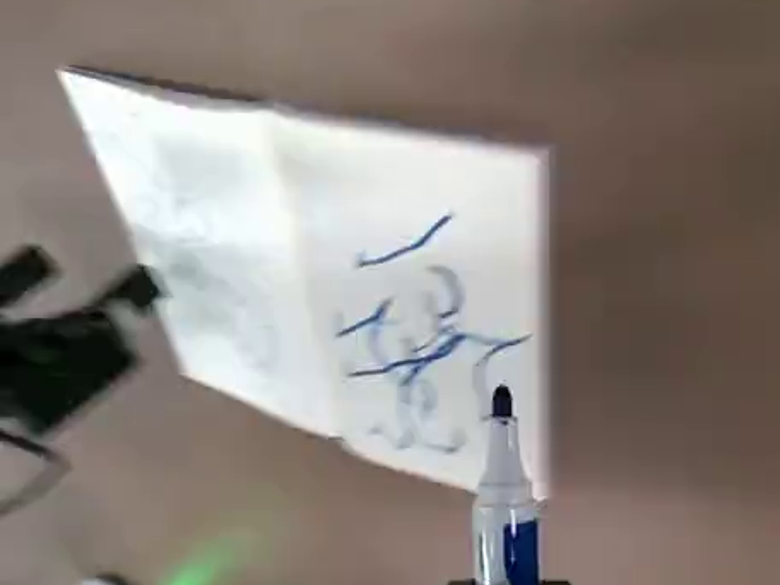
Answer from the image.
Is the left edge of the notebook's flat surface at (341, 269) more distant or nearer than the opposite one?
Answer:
More distant
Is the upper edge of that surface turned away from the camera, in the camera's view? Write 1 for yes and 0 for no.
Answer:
0
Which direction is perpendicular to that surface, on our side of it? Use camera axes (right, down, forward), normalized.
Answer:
(-0.58, 0.45, -0.68)
